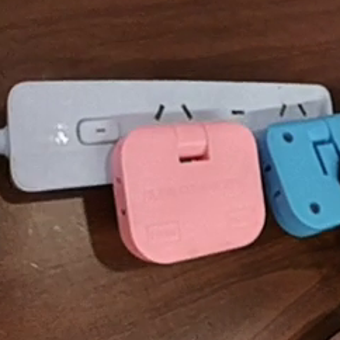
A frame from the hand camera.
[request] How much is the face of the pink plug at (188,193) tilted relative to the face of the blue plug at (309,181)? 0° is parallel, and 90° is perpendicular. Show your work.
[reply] Normal (right, down, forward): [0.42, -0.13, -0.90]
Other normal: [0.27, -0.35, -0.90]
Result: 15 degrees
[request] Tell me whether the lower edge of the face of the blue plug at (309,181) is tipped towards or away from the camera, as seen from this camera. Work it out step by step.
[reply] Normal (right, down, forward): [0.27, -0.35, -0.90]
Result: towards
